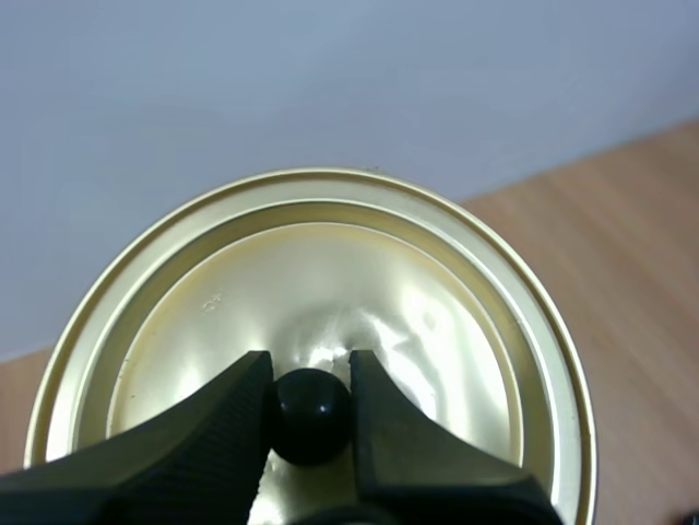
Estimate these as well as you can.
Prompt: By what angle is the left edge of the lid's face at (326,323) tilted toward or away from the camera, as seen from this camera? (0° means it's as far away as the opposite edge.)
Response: Away by 4 degrees

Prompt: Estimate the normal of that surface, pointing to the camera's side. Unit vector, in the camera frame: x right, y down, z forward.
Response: x=-0.01, y=-0.27, z=-0.96

